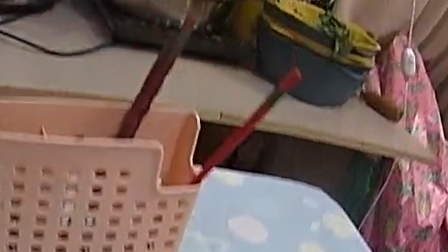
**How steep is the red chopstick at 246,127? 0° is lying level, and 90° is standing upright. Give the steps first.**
Ends: upper 299,70; lower 192,184
Axis, lower to upper (right, down, forward): (0.68, -0.72, -0.11)
Up: (0.30, -0.87, -0.38)
Result: 61°

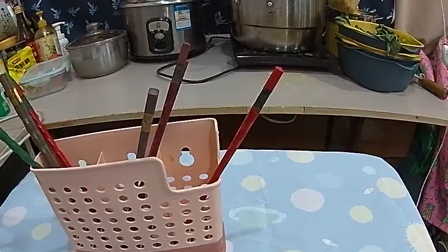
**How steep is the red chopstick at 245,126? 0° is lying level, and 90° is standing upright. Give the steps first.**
Ends: upper 280,67; lower 210,185
Axis, lower to upper (right, down, forward): (0.45, -0.80, -0.39)
Up: (-0.05, -0.88, -0.48)
Result: 60°

